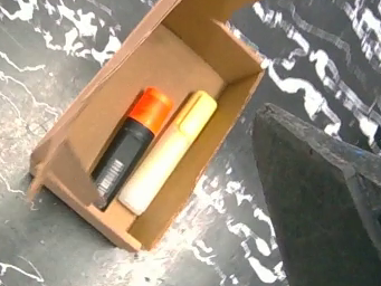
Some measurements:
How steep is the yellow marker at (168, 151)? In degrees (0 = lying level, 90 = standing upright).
1°.
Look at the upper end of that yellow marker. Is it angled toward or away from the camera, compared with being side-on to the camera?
Away from the camera.
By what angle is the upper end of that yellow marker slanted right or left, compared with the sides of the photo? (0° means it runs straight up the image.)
Right by 35°.
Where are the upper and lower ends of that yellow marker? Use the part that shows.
(208, 94) and (127, 208)
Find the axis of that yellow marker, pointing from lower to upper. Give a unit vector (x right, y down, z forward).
(0.53, -0.77, 0.36)
